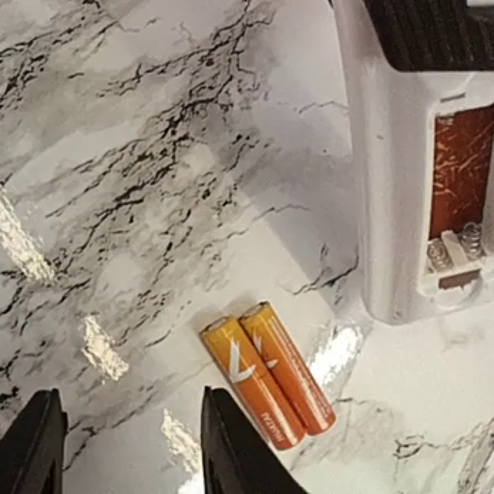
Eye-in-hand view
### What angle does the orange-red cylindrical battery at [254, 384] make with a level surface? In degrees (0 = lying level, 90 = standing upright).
3 degrees

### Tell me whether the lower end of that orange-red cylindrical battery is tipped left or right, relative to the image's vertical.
right

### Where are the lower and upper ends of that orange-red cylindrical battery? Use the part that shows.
[295, 445] and [214, 323]

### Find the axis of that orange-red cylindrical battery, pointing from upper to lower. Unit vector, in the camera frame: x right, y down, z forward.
x=0.56, y=0.83, z=0.06

